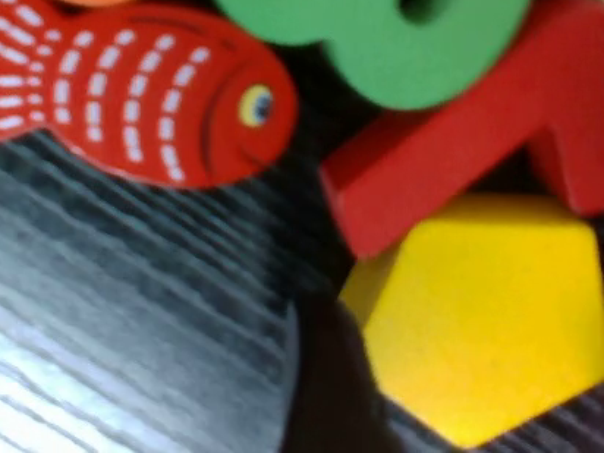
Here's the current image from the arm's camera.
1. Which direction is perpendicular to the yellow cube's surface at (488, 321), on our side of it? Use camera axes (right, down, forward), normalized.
x=0.19, y=0.36, z=-0.91
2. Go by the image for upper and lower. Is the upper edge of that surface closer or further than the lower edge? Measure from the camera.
Closer
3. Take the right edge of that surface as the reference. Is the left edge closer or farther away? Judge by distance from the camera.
Closer
